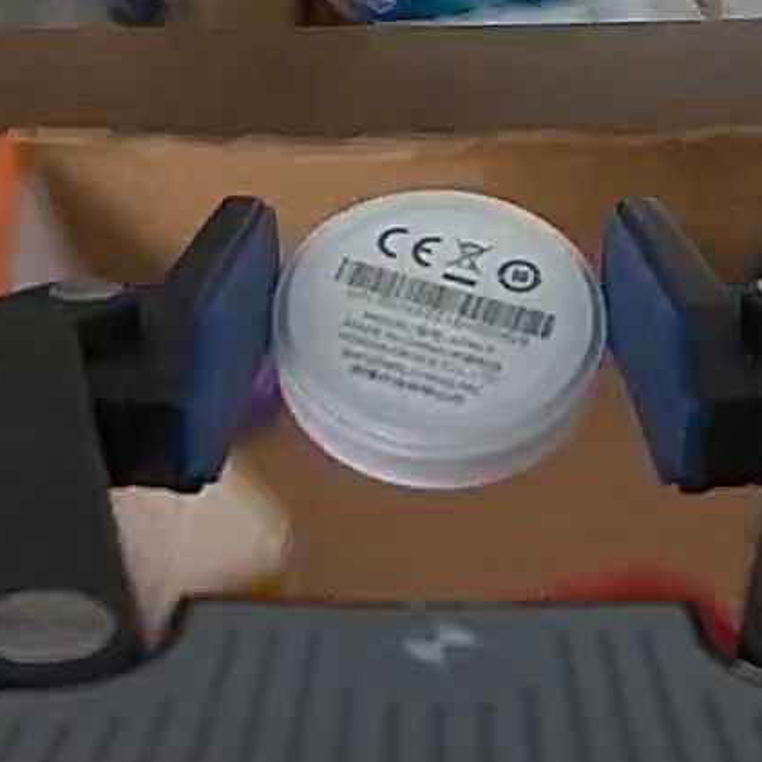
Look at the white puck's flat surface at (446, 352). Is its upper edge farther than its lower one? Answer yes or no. Yes
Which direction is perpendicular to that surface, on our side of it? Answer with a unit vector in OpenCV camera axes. (-0.01, -0.44, -0.90)
